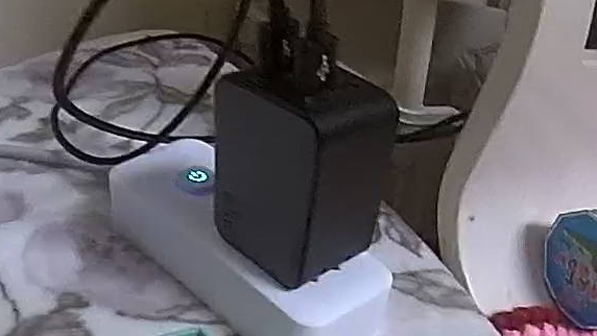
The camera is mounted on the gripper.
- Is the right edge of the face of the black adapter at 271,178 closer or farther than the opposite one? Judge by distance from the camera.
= Closer.
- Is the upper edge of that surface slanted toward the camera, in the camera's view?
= Yes.
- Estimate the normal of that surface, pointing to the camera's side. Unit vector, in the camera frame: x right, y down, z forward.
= [-0.66, 0.33, -0.67]
